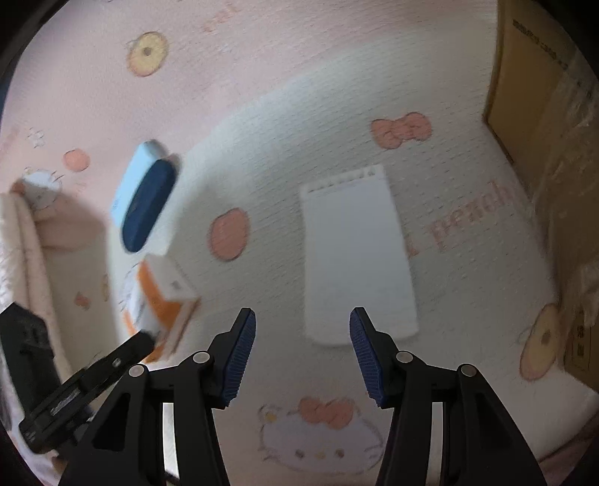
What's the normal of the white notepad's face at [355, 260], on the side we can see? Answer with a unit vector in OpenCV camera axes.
(-0.42, -0.15, -0.90)
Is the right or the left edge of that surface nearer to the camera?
the right edge
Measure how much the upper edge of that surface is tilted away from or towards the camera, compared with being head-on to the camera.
away from the camera by 5°
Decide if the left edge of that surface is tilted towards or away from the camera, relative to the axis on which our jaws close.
away from the camera
